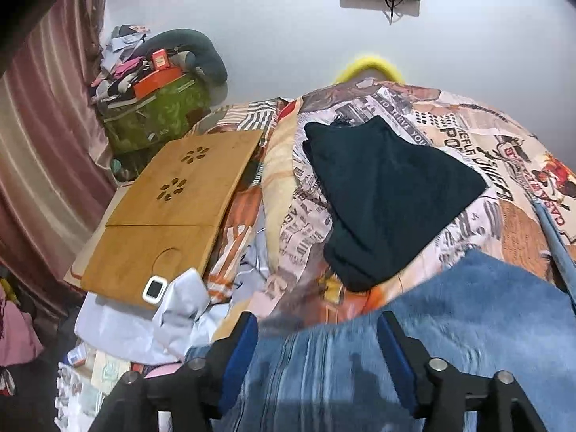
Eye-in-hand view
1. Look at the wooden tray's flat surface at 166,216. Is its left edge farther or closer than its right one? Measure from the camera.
farther
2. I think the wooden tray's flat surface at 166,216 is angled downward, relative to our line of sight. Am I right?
no
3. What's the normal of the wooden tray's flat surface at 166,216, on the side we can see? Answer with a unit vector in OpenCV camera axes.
[-0.10, -0.68, -0.73]
